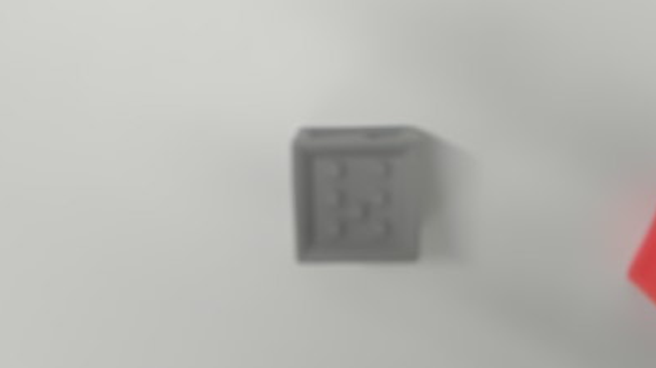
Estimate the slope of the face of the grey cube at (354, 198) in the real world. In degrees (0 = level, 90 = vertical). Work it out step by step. Normal (right, down, forward): x=-0.02, y=0.16, z=-0.99
Up: x=-0.05, y=0.16, z=-0.99
Result: 2°
